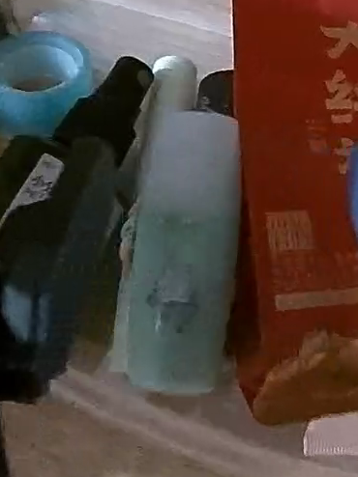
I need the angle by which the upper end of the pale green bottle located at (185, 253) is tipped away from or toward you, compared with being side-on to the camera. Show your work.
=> Ends: upper (197, 111); lower (175, 395)
Axis, lower to upper (right, down, forward): (0.08, -0.98, 0.19)
Result: away by 10°
